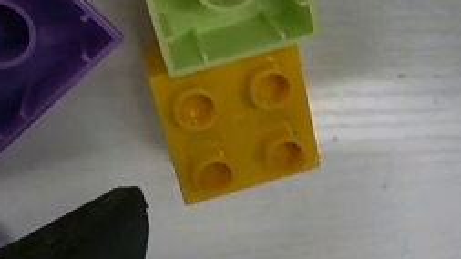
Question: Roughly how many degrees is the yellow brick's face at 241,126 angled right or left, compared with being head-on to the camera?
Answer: right by 10°

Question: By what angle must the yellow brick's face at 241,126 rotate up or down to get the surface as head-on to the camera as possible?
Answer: turn it up by 26°

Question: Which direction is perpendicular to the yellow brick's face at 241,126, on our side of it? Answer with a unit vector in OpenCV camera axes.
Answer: x=0.15, y=0.43, z=-0.89

